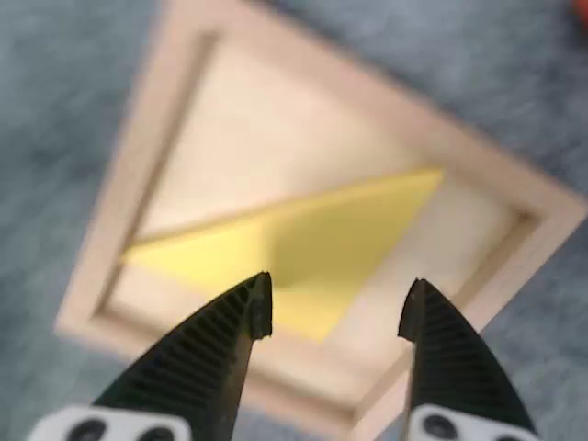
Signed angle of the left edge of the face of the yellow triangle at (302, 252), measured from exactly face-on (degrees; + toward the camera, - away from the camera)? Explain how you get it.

Normal (right, down, forward): [-0.02, 0.46, -0.89]
Result: 0

